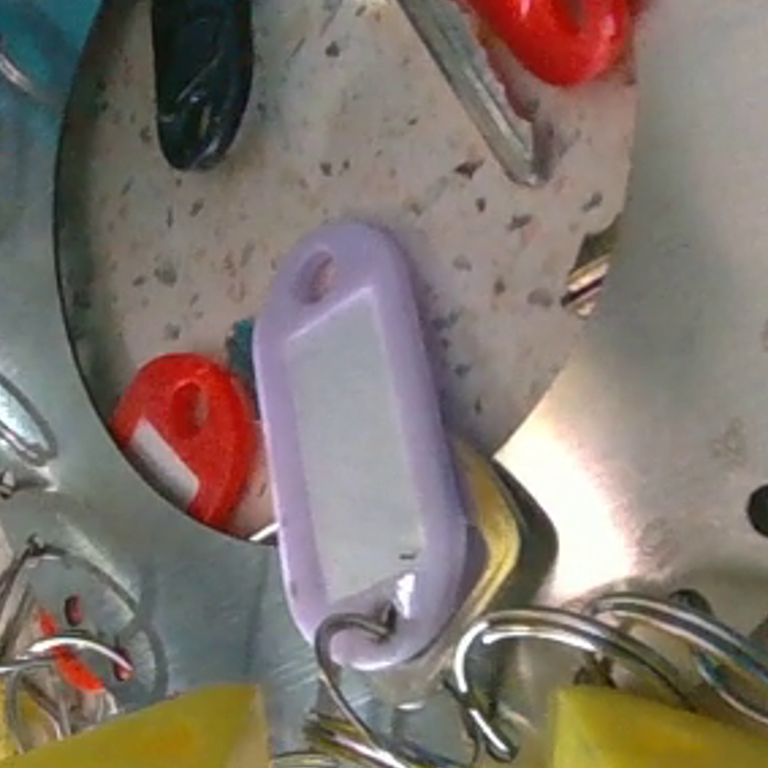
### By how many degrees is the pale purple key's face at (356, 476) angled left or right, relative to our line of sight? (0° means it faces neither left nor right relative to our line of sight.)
left by 40°

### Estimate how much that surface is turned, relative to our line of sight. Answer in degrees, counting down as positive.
-5

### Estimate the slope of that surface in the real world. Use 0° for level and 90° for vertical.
4°

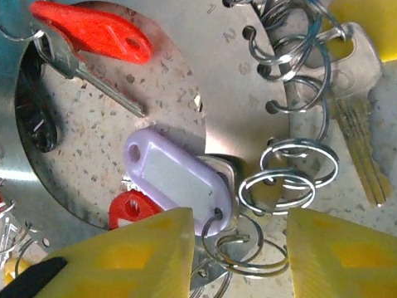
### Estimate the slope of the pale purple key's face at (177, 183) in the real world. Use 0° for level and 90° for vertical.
4°

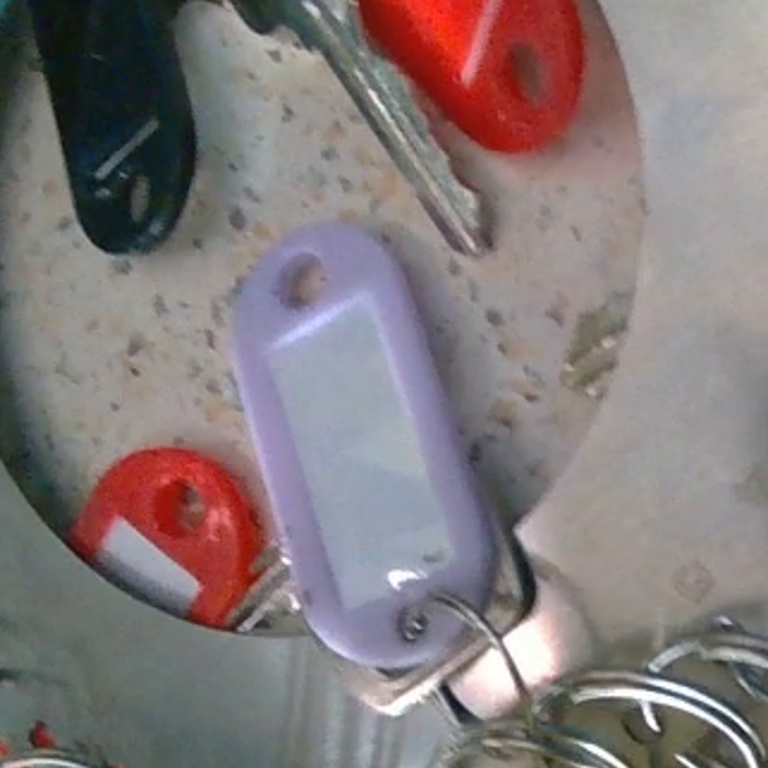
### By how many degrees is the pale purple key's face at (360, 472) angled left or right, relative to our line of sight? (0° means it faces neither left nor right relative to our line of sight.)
left by 32°

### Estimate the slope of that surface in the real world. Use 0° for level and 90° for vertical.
6°

